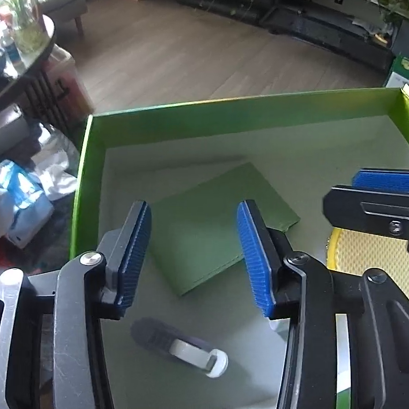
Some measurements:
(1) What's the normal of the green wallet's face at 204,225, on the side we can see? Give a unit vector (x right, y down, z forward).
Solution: (0.04, -0.49, -0.87)
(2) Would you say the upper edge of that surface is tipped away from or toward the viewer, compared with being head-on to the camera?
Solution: away
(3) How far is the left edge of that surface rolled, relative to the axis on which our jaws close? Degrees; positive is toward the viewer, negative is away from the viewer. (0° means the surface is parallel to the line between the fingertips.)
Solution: 0
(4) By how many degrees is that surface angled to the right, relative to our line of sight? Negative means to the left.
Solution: 3
